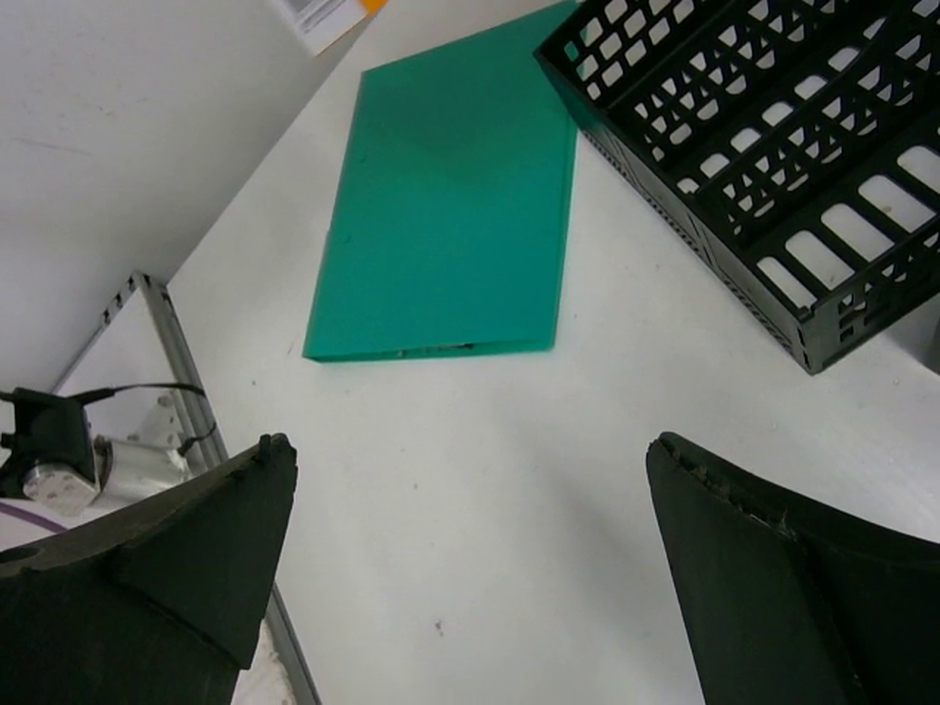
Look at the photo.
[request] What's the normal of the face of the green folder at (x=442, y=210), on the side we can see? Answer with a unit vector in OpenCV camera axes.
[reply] [-0.50, -0.30, -0.81]
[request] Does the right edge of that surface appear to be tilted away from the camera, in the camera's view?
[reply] No
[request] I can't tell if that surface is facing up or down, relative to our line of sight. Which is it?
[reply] Up
